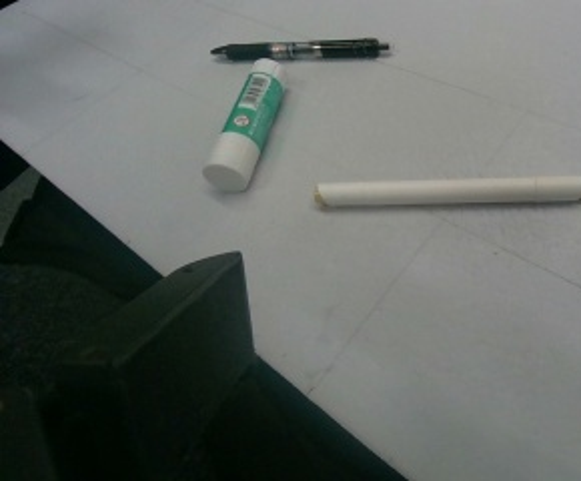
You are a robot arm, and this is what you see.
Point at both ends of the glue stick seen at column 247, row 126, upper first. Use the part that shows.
column 273, row 61 and column 222, row 189
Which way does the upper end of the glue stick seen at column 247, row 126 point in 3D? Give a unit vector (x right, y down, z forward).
(0.23, -0.86, 0.46)
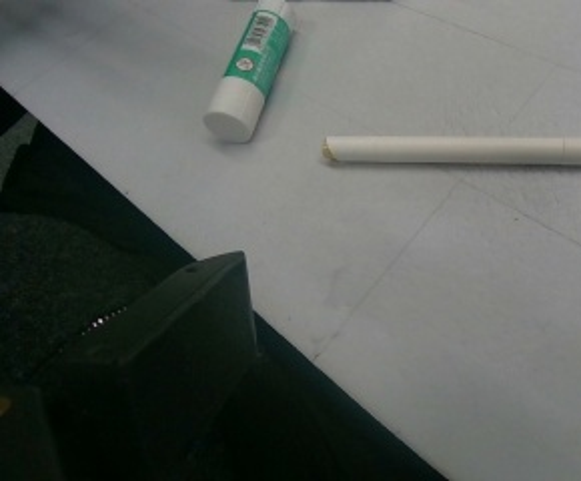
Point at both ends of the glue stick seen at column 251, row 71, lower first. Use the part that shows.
column 222, row 139 and column 283, row 0
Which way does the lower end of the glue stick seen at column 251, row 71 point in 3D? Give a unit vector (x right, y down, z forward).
(-0.27, 0.89, -0.36)
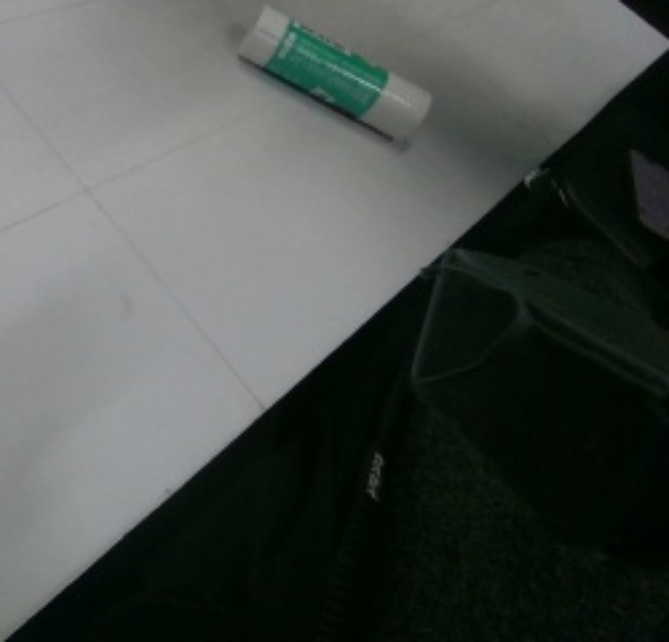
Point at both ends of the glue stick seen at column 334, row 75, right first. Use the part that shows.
column 421, row 122 and column 249, row 30
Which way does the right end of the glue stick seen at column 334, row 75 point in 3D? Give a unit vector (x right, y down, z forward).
(0.80, 0.43, 0.41)
